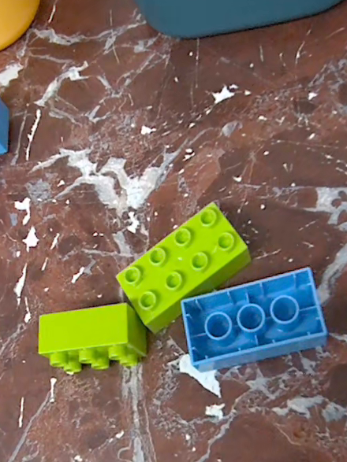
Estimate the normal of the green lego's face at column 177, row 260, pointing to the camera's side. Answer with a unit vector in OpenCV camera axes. x=-0.25, y=-0.40, z=-0.88
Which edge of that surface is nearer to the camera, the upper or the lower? the lower edge
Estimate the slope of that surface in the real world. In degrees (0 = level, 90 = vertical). 1°
